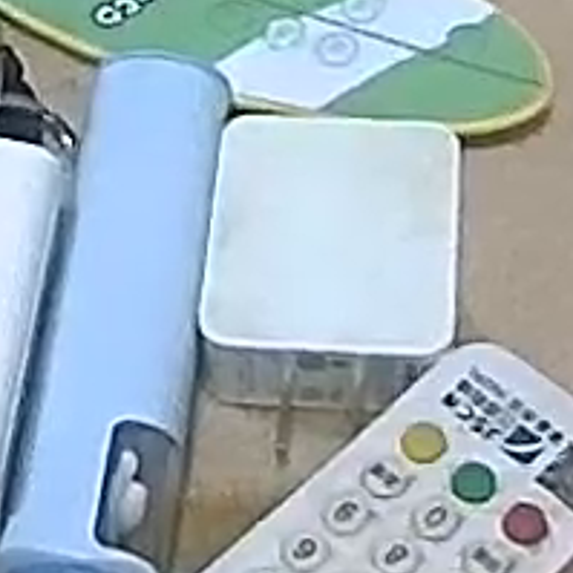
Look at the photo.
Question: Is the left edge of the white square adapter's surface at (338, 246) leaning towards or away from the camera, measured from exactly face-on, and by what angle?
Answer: towards by 1 degree

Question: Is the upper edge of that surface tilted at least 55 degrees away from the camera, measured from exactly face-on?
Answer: no

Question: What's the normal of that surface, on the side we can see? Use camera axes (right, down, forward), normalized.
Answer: x=-0.01, y=-0.51, z=-0.86

